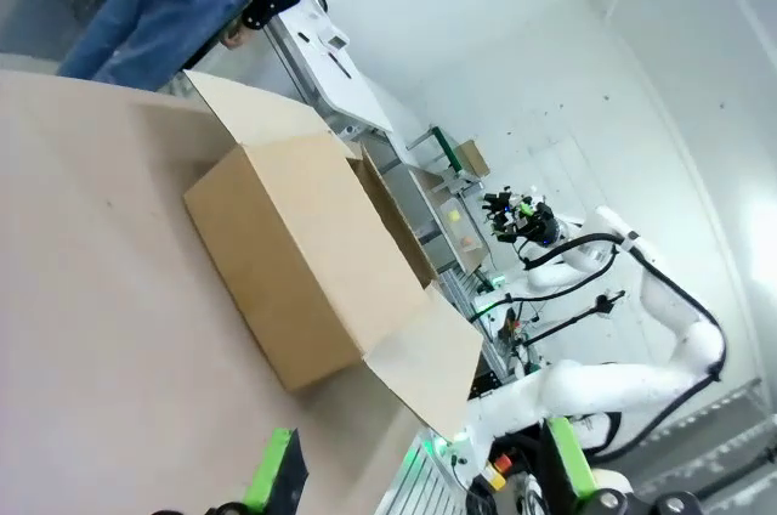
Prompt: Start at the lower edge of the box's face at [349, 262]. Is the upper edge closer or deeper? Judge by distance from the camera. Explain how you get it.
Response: Normal (right, down, forward): (0.80, -0.50, -0.33)
Result: deeper

